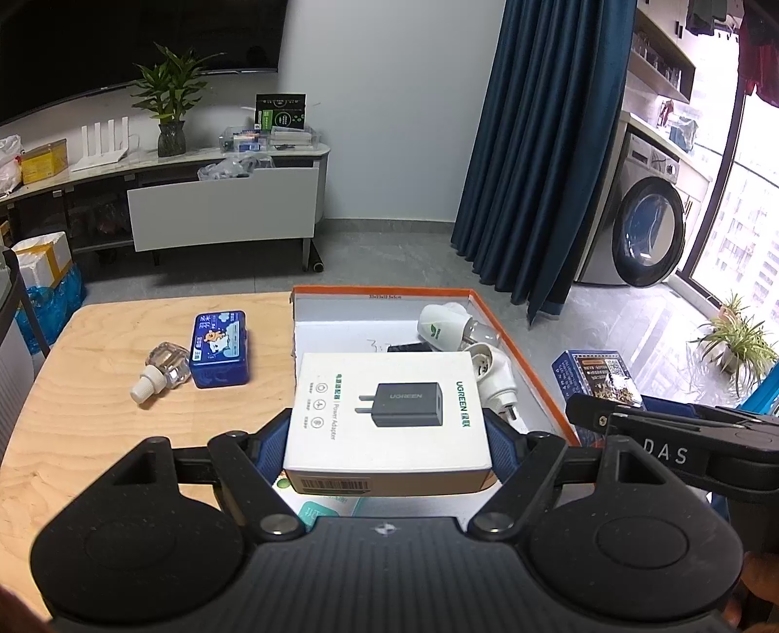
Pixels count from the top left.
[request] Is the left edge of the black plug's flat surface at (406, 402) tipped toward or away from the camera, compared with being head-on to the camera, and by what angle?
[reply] 1 deg away
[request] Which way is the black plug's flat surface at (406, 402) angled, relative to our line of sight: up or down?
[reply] Up
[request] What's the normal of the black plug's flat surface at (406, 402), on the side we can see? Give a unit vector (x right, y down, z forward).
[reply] [-0.05, -0.80, -0.59]
